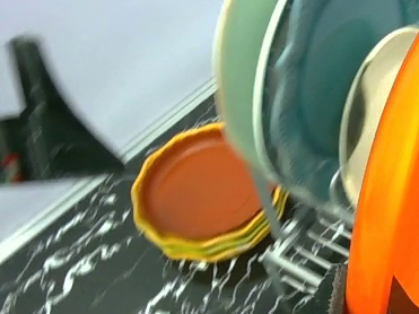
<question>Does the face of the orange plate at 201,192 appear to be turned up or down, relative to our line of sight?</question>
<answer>up</answer>
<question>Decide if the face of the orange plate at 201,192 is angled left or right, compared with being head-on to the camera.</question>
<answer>left</answer>
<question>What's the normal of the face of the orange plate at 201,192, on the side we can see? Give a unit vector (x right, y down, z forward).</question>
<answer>x=-0.31, y=-0.66, z=-0.69</answer>
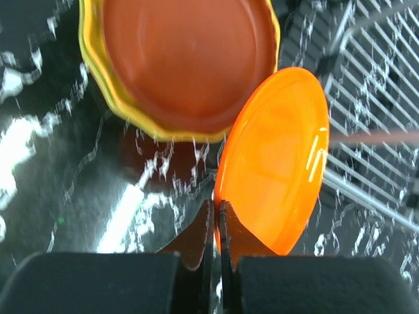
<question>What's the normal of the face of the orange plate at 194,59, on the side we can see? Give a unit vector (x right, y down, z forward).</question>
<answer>x=0.43, y=0.08, z=-0.90</answer>
